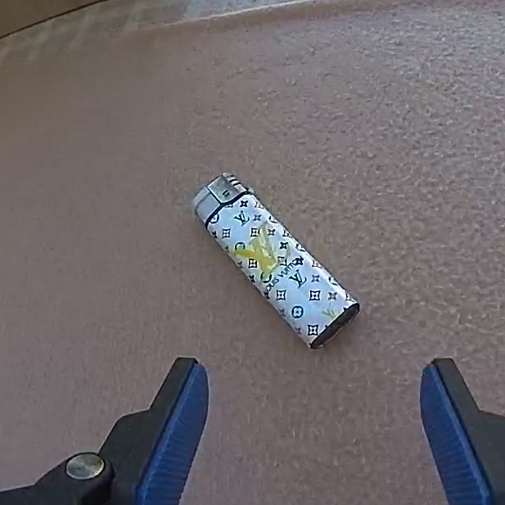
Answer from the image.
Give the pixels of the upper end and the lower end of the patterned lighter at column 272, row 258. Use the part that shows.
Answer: column 208, row 182 and column 337, row 333
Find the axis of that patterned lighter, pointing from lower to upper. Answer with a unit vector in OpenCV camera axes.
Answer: [-0.54, -0.66, 0.52]
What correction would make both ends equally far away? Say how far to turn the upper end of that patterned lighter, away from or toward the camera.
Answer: turn it toward the camera by 31°
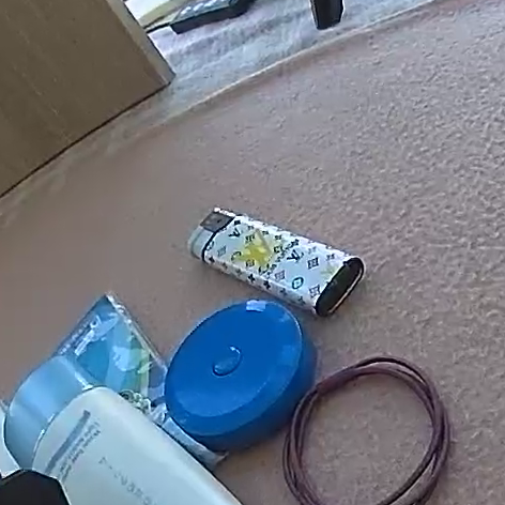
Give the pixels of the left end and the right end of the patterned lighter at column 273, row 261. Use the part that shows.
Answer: column 193, row 228 and column 353, row 296
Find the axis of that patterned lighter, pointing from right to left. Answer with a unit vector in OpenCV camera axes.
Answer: [-0.58, -0.25, 0.78]
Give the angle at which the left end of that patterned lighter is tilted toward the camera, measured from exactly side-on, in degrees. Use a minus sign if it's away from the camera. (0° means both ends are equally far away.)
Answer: -50
